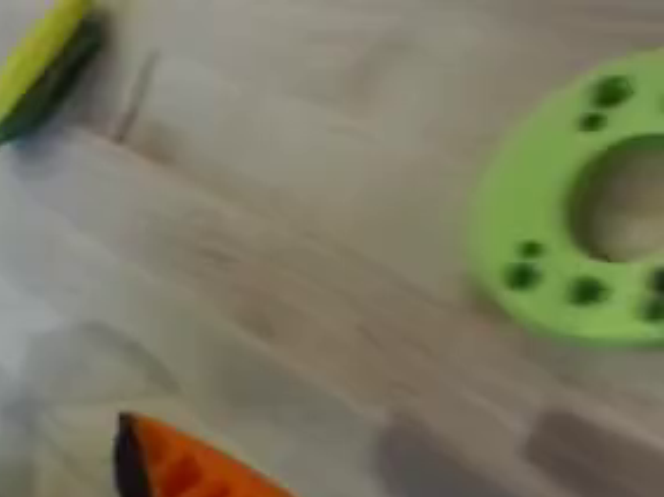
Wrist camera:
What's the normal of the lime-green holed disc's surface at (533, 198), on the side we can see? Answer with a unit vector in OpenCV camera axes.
(-0.50, -0.11, -0.86)
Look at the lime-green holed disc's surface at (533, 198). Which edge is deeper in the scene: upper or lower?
the upper edge
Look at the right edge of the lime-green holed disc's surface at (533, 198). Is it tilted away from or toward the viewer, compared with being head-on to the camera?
toward
